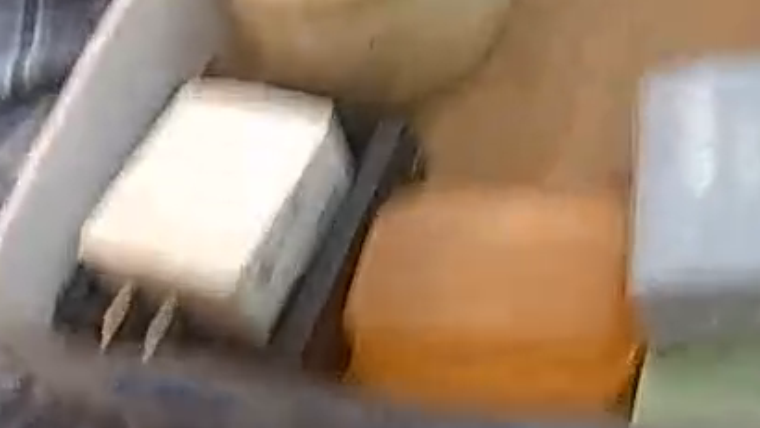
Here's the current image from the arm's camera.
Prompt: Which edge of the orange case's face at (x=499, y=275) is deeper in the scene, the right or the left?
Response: left

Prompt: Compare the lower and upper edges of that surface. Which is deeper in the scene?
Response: upper

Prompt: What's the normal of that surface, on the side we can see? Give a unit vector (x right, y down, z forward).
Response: [-0.30, -0.56, -0.77]

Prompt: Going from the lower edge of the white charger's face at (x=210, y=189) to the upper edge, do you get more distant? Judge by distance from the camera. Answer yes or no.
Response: yes

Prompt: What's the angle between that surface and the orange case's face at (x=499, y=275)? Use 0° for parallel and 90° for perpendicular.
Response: 4°

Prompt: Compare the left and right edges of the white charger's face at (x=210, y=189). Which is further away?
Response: left

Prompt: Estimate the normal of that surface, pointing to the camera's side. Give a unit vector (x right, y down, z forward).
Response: [-0.27, -0.61, -0.75]

